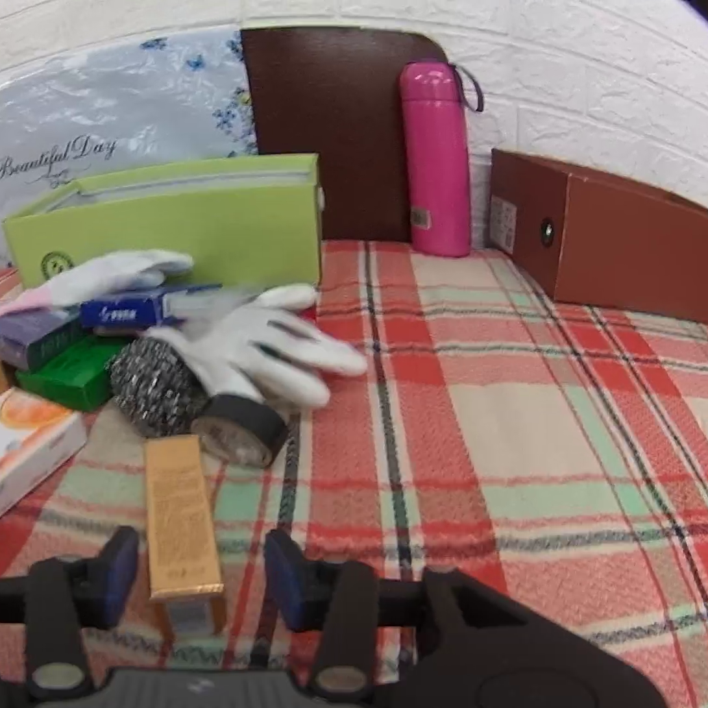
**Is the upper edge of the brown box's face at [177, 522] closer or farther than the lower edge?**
Farther

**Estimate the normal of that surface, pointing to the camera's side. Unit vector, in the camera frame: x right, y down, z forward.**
x=0.06, y=-0.88, z=-0.47

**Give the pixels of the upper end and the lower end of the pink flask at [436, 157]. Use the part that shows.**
[424, 60] and [441, 256]

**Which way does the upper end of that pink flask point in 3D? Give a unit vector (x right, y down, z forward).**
x=-0.02, y=-0.91, z=-0.41

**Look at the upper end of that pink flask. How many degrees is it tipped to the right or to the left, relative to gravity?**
5 degrees left

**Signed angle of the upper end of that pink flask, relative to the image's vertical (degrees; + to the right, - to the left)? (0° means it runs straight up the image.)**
-5

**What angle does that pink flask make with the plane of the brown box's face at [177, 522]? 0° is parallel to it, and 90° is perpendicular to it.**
84 degrees

